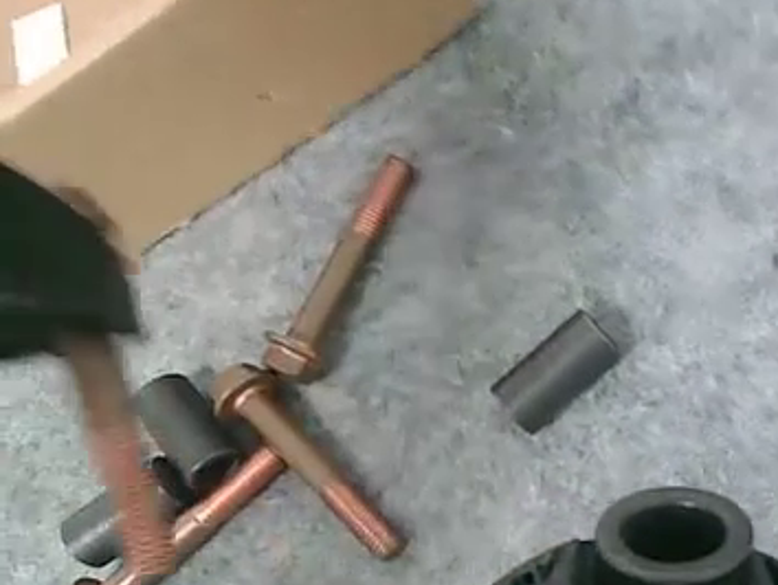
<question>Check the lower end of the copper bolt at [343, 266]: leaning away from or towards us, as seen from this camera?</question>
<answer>towards</answer>
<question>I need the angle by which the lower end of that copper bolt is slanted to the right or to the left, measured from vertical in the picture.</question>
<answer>left by 30 degrees</answer>
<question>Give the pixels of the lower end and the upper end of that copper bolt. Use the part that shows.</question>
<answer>[281, 374] and [404, 159]</answer>
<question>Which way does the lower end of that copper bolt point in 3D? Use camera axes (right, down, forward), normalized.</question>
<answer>x=-0.47, y=0.86, z=-0.21</answer>
